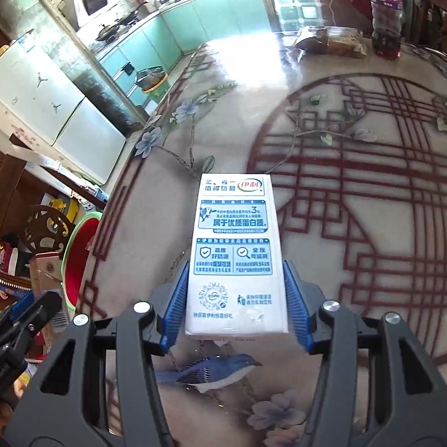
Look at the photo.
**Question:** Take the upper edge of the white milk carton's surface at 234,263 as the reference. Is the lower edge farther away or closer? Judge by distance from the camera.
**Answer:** closer

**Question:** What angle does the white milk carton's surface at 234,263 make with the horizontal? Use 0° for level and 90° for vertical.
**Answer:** 22 degrees

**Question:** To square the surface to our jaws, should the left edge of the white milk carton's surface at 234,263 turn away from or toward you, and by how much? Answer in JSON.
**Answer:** {"turn": "away", "degrees": 1}

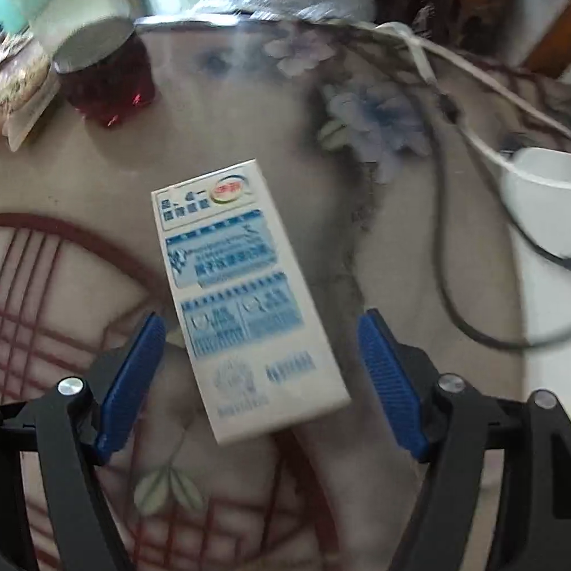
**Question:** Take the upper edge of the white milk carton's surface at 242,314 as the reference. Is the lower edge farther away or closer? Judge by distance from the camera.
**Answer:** closer

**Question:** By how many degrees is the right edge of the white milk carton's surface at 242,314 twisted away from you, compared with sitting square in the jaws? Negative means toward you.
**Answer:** -4

